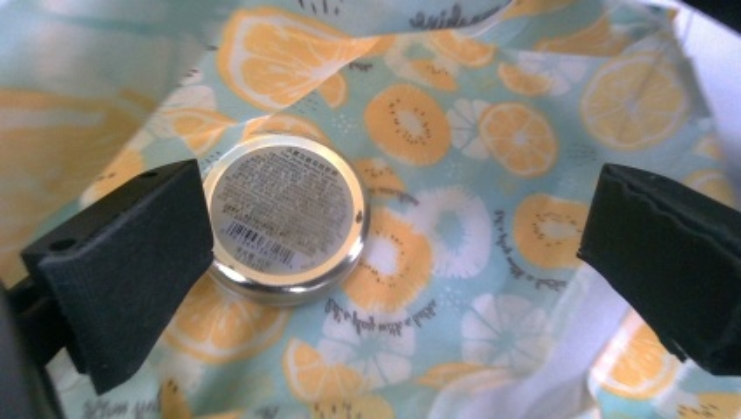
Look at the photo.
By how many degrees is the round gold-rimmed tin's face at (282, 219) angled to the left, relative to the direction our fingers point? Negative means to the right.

-16

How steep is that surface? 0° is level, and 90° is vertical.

2°

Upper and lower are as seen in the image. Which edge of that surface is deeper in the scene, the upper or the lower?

the upper edge

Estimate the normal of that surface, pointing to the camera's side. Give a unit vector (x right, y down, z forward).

x=0.22, y=-0.35, z=-0.91

